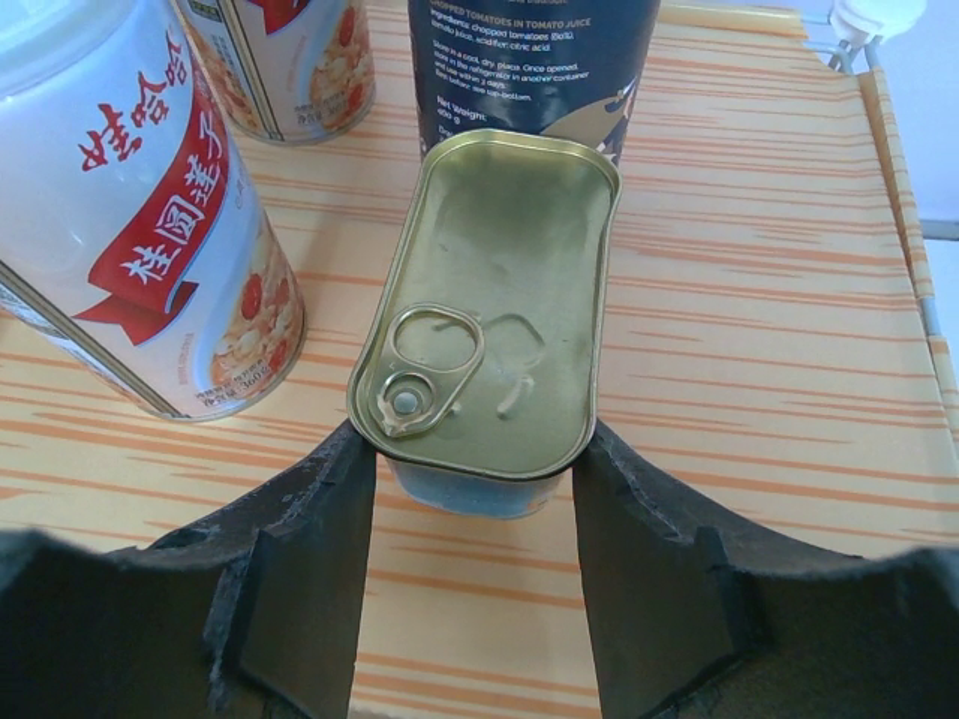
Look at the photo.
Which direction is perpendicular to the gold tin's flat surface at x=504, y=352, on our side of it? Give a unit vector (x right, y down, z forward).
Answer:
(-0.01, -0.46, -0.89)
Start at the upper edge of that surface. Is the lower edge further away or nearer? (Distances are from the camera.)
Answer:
nearer
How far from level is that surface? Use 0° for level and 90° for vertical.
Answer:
2 degrees
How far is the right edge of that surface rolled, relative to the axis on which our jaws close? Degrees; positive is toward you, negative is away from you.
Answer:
1
